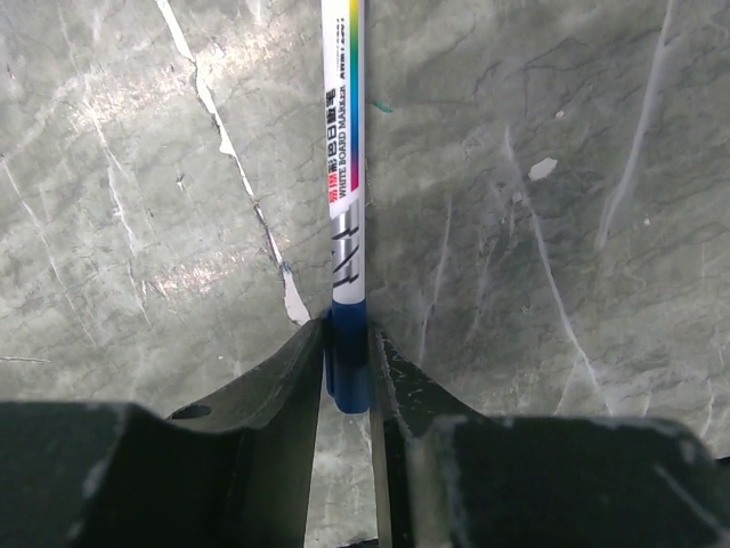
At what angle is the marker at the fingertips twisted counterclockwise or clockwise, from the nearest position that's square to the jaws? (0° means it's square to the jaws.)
1 degree counterclockwise
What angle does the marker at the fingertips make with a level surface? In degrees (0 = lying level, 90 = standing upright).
2 degrees
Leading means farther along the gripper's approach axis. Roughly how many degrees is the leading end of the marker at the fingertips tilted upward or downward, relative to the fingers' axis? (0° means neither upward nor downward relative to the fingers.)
60 degrees upward
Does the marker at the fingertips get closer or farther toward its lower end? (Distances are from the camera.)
farther
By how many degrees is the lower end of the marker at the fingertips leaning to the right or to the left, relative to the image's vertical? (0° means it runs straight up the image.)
1 degree to the right
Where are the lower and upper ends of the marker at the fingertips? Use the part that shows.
[351, 413] and [340, 0]
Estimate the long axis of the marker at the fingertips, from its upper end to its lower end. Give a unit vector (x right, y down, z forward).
x=0.01, y=0.94, z=0.35
